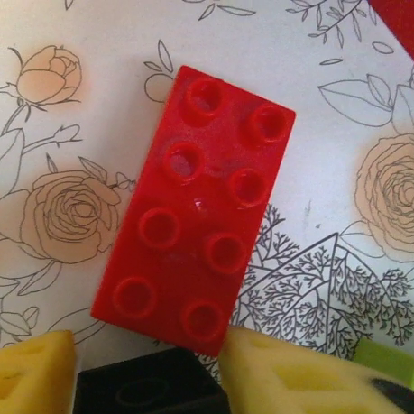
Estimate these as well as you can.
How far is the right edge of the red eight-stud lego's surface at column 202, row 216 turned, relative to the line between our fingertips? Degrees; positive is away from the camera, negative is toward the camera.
8

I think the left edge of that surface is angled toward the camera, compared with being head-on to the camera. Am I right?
yes

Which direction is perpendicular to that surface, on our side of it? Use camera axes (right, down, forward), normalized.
x=0.31, y=-0.08, z=-0.95

